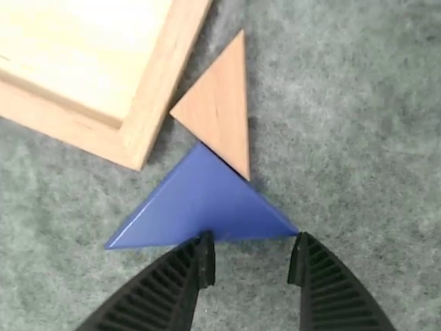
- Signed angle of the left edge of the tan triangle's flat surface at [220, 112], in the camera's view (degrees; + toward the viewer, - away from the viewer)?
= 6
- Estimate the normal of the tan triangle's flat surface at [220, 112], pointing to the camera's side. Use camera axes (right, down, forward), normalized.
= (0.11, 0.09, -0.99)
